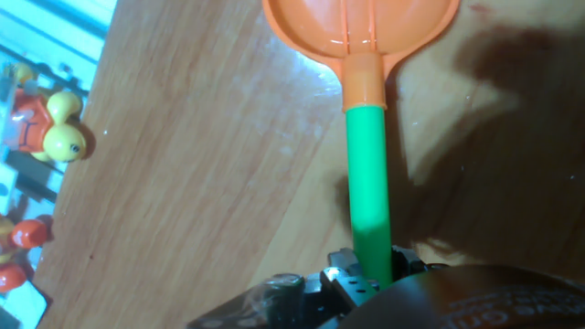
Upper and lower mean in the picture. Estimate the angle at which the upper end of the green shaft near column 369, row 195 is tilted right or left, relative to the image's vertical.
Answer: Left by 3°
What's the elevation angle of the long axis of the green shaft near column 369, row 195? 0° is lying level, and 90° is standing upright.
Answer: 21°
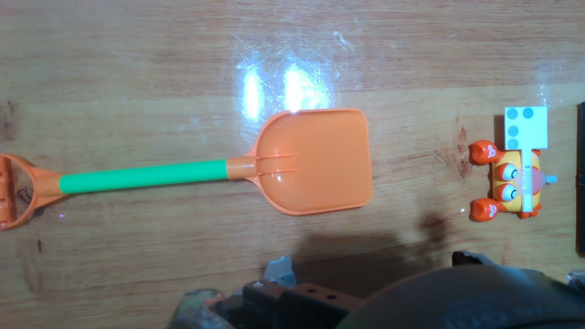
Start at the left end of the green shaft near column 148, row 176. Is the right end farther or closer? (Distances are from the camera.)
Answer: Closer
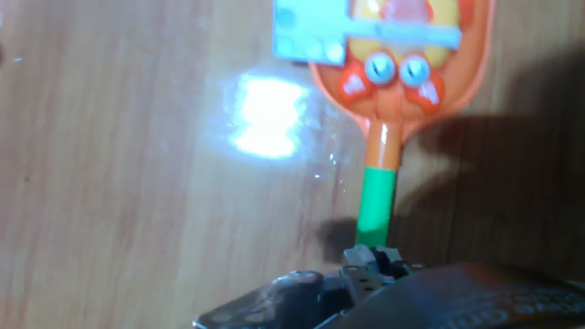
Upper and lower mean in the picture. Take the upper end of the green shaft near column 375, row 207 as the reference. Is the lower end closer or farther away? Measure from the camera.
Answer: Farther away
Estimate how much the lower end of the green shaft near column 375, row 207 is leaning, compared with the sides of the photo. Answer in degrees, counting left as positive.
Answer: 7
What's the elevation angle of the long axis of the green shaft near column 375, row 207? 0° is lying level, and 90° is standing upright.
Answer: 0°
